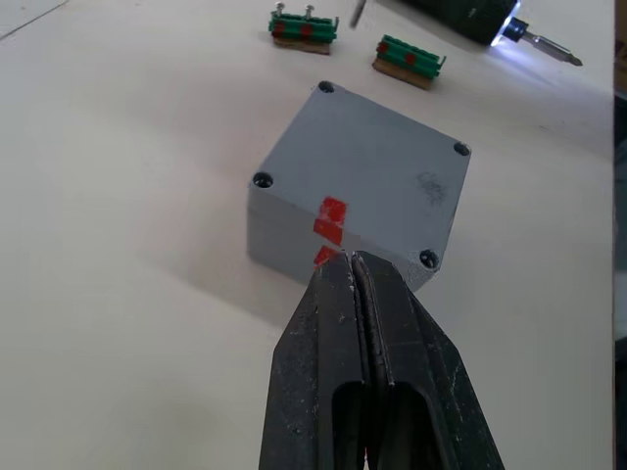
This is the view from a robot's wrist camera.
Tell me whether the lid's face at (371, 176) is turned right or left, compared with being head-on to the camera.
right
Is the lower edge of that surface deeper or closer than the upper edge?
closer
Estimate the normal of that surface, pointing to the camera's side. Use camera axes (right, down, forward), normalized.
x=0.19, y=-0.48, z=-0.86
